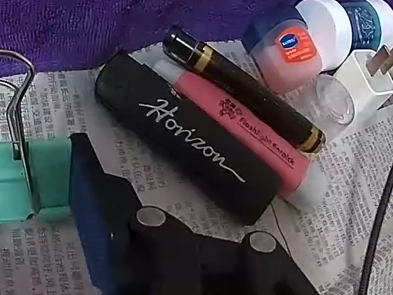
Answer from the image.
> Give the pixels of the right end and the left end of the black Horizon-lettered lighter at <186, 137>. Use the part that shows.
<266, 208> and <102, 67>
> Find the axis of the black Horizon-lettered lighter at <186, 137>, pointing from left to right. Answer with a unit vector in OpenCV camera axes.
x=0.76, y=0.64, z=0.08
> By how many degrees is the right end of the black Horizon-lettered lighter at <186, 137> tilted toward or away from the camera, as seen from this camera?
3 degrees away
